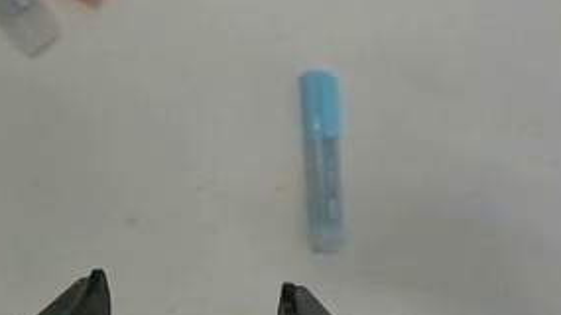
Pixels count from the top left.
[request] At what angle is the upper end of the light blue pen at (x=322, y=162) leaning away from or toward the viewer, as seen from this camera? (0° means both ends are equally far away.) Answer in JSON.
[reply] {"direction": "away", "degrees": 4}
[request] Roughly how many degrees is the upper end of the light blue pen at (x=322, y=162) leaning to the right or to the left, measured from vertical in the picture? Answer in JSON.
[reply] {"direction": "left", "degrees": 2}
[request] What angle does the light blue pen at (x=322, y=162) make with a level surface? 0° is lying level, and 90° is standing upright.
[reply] 3°
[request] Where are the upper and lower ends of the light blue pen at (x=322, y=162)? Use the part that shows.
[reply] (x=320, y=70) and (x=325, y=253)
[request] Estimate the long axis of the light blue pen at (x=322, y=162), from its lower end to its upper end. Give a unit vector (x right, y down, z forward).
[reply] (-0.03, -1.00, 0.08)
